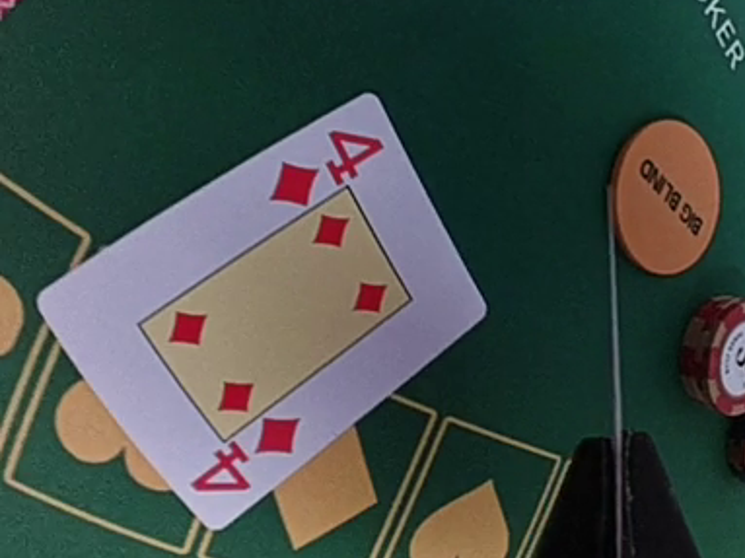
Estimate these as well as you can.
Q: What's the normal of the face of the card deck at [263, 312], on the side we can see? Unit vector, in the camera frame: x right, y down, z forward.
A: (0.40, 0.13, -0.91)
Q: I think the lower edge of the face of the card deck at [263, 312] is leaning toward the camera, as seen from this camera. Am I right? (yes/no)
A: no
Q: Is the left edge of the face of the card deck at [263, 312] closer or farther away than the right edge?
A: closer
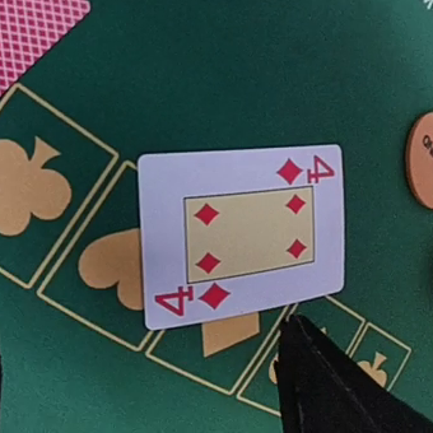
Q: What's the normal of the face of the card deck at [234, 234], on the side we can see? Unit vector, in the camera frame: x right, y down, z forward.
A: (0.41, 0.09, -0.91)
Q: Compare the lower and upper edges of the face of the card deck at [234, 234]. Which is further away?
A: the lower edge
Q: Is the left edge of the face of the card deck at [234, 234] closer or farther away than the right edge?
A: closer
